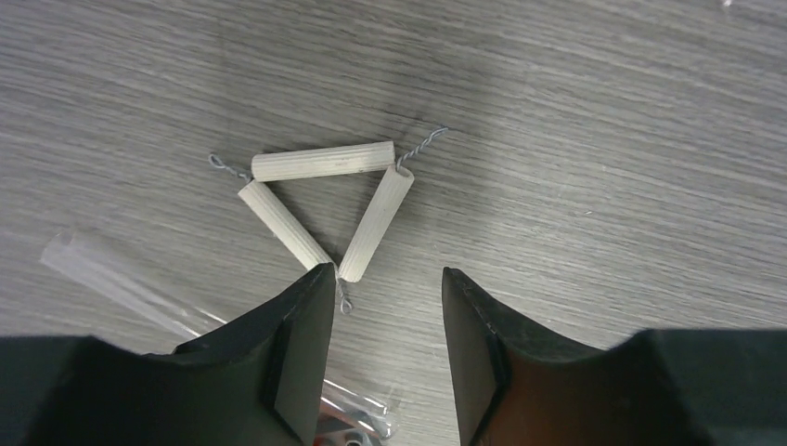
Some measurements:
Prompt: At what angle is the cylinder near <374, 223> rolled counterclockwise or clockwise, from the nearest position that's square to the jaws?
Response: 26° clockwise

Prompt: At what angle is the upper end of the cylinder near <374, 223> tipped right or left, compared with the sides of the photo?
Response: 27° right

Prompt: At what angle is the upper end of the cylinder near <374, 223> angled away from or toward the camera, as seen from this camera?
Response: 28° toward

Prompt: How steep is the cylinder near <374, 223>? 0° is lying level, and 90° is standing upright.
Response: 4°

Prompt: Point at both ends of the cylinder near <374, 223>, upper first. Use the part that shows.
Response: <403, 167> and <345, 280>

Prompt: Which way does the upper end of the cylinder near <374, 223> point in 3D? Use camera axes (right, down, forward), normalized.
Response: (0.43, -0.79, -0.44)

